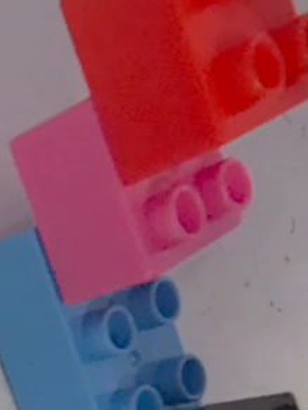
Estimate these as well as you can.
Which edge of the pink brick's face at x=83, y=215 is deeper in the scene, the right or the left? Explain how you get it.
Normal (right, down, forward): (-0.41, 0.22, -0.88)
Result: left
